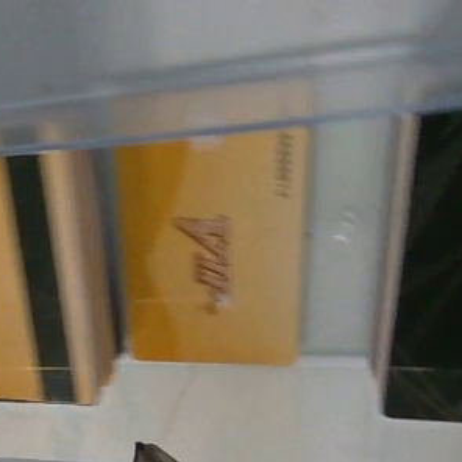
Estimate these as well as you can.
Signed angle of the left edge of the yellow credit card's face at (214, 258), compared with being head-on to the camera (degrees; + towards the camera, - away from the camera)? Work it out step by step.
Normal (right, down, forward): [-0.03, 0.29, -0.96]
Result: -3

